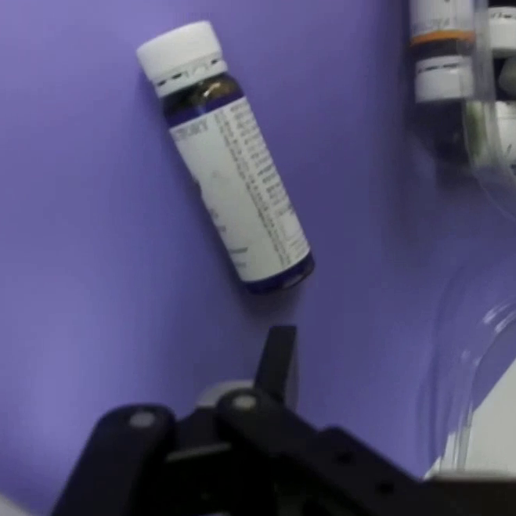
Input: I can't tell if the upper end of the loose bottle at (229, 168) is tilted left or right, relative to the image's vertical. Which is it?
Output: left
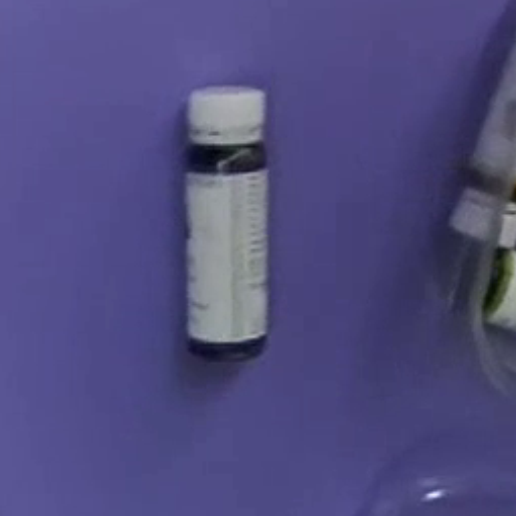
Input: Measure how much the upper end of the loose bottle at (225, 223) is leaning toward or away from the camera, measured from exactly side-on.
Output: toward by 8 deg
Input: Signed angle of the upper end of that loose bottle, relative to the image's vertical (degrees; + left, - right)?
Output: 0
